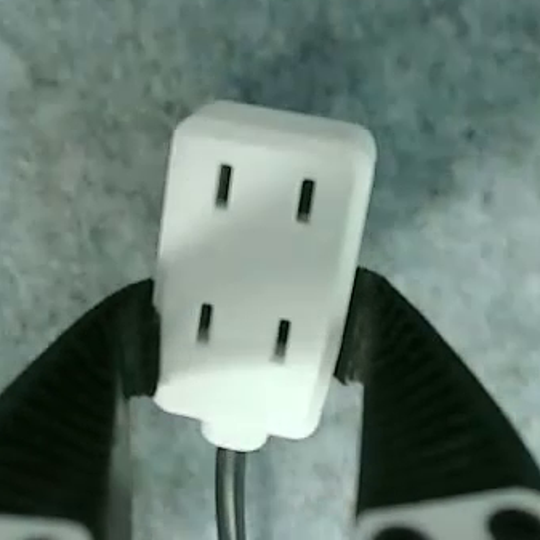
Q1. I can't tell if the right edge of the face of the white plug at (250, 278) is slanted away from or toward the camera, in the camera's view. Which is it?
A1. Toward.

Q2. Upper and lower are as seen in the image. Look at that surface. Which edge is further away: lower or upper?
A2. Lower.

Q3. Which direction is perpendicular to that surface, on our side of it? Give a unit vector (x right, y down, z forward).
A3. (-0.15, 0.36, -0.92)

